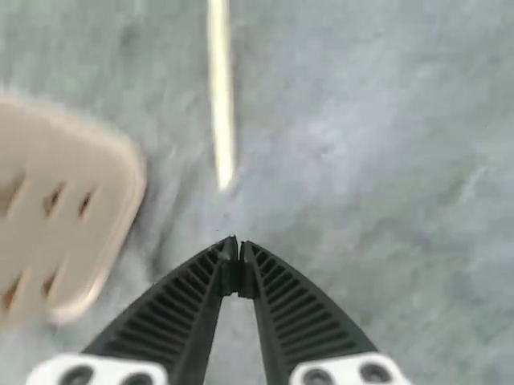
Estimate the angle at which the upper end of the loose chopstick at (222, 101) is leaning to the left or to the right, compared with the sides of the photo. 3 deg left
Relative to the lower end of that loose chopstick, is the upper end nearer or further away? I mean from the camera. Further away
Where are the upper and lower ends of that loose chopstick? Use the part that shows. (216, 0) and (227, 190)
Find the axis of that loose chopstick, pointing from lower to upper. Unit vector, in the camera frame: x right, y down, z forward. (-0.07, -0.99, 0.12)
